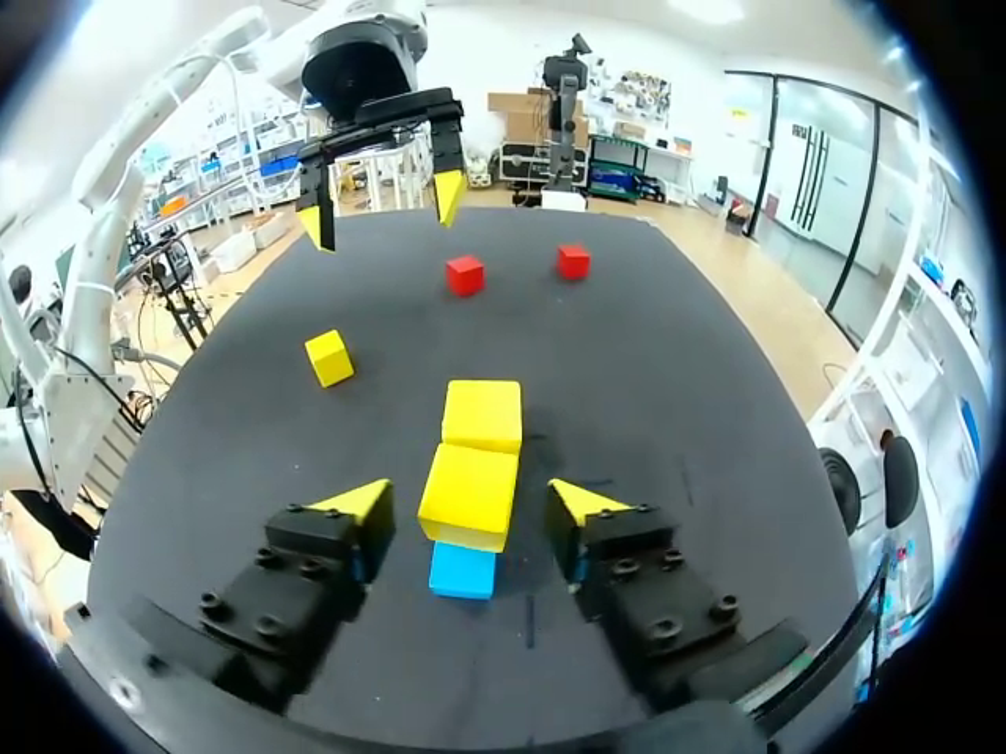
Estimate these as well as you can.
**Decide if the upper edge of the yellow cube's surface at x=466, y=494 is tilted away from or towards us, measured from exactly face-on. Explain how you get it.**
Normal (right, down, forward): (0.01, -0.68, -0.73)
Result: away from us

